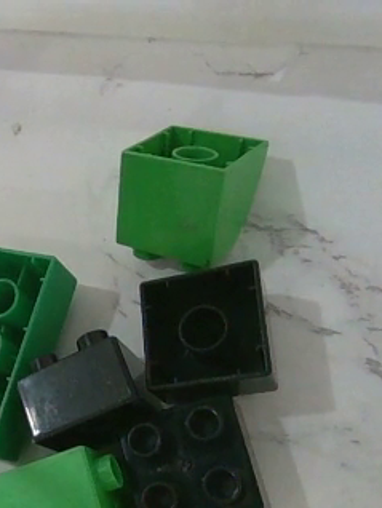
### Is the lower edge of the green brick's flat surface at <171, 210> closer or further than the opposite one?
Further.

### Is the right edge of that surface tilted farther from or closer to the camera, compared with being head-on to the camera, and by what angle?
26 degrees closer.

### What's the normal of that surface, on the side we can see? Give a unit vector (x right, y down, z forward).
(-0.40, 0.37, -0.84)

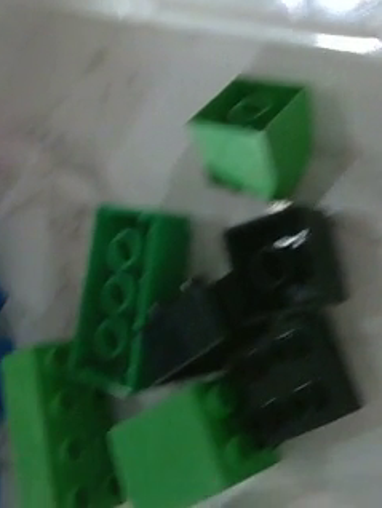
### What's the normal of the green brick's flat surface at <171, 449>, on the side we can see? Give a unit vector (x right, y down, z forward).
(-0.61, -0.02, -0.79)

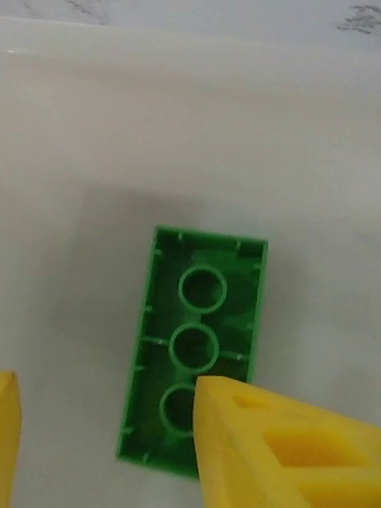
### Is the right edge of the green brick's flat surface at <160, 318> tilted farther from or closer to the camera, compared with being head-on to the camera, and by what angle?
4 degrees closer.

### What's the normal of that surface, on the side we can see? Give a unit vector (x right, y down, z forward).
(-0.01, -0.18, -0.98)

